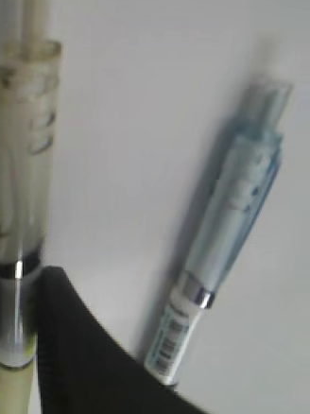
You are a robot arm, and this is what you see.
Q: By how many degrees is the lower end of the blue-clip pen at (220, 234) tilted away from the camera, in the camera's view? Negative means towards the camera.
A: 25
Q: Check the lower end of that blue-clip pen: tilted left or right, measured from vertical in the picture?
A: left
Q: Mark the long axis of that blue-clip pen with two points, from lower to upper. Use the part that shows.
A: (156, 379) and (287, 83)
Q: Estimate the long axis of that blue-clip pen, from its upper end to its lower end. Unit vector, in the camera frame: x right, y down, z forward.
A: (-0.31, 0.87, 0.38)
